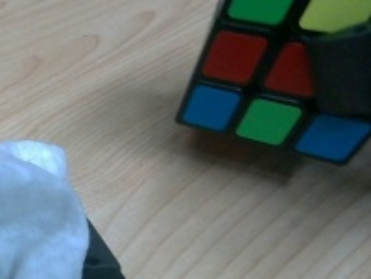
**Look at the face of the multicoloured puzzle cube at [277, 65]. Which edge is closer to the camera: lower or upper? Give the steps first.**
Normal (right, down, forward): (-0.13, 0.53, -0.84)
Result: The upper edge.

